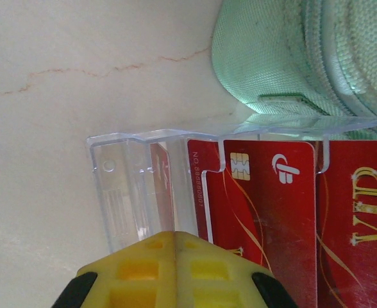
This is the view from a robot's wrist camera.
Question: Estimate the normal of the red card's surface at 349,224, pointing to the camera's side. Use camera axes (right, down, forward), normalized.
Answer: x=-0.58, y=0.23, z=-0.78

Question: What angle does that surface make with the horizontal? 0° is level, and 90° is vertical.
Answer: 52 deg

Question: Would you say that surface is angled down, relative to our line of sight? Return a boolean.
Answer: True

